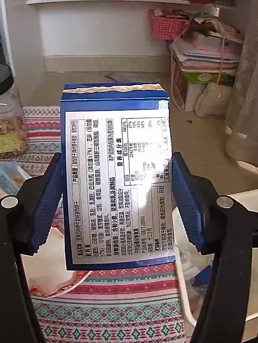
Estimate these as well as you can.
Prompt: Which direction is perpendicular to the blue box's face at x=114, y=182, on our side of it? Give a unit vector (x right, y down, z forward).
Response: [0.14, 0.02, -0.99]

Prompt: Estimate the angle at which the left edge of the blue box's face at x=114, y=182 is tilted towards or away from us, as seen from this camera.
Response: 4 degrees towards

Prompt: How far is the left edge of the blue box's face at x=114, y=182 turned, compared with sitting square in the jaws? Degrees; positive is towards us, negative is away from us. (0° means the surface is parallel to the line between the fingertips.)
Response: 5

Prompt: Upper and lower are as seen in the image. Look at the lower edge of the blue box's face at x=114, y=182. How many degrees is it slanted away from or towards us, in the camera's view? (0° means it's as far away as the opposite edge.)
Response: 4 degrees away

